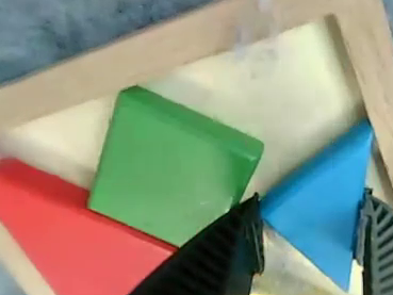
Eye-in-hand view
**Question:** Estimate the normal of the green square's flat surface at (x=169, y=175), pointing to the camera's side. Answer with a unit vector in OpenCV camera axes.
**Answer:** [-0.30, 0.44, -0.85]

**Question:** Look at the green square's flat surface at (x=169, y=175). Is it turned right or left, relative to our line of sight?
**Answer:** Left.

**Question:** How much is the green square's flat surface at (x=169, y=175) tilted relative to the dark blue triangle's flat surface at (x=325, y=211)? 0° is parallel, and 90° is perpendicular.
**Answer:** 3°.

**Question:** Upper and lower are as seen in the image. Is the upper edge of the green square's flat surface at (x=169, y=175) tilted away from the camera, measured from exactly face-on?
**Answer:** Nope.

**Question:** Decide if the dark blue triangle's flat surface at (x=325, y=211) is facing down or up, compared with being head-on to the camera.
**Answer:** Down.

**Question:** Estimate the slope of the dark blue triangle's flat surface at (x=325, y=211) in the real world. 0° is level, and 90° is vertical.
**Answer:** 3°.

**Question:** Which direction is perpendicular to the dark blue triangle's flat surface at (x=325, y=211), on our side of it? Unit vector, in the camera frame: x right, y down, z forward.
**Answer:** [-0.24, 0.42, -0.87]

